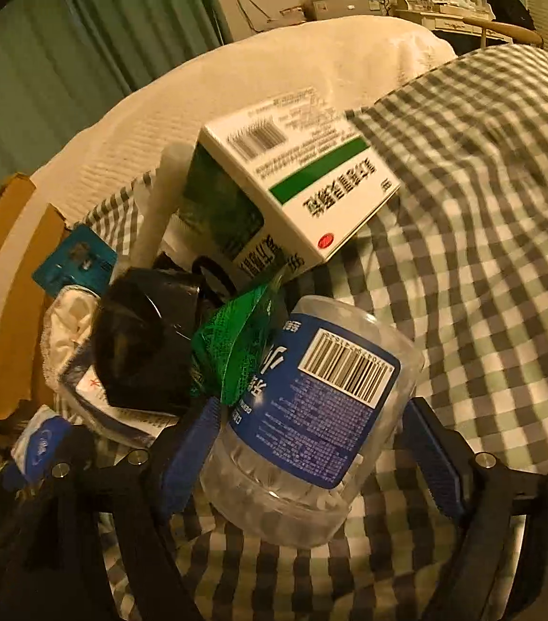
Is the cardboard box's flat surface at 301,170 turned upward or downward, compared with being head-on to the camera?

up

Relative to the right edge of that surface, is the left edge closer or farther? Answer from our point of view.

closer

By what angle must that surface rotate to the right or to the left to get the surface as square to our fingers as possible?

turn it 29° left

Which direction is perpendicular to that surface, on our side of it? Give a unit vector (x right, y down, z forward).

x=0.35, y=-0.12, z=-0.93

